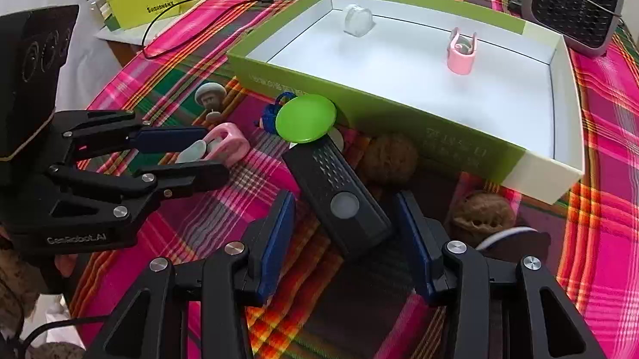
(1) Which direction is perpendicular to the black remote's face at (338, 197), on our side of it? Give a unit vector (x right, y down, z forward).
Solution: [-0.15, -0.44, -0.88]
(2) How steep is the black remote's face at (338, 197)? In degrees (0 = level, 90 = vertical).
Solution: 3°.
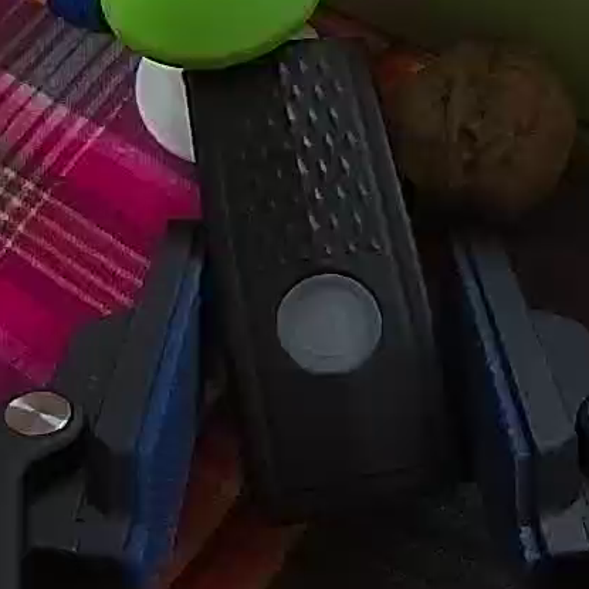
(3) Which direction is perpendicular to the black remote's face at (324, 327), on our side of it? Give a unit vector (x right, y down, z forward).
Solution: [-0.08, -0.23, -0.97]
